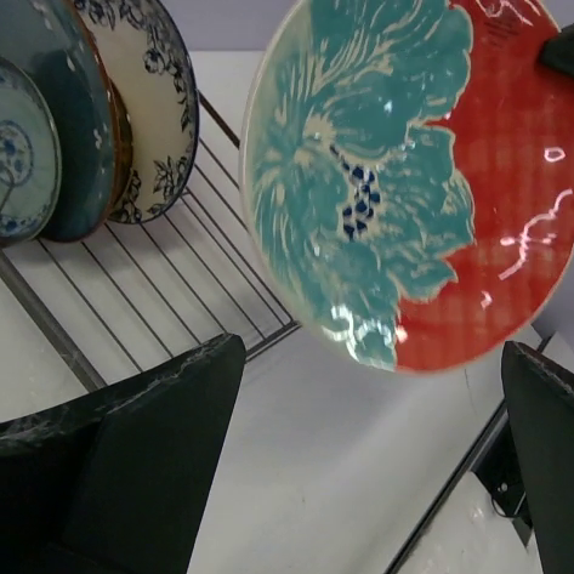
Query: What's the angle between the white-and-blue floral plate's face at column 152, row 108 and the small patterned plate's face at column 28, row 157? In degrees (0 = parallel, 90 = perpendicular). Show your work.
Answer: Normal (right, down, forward): [-0.60, 0.21, -0.77]
Other normal: [-0.37, 0.25, -0.89]
Result: 15°.
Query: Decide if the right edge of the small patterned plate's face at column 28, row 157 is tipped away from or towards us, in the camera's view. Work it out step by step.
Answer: Normal (right, down, forward): [-0.37, 0.25, -0.89]
Result: Towards.
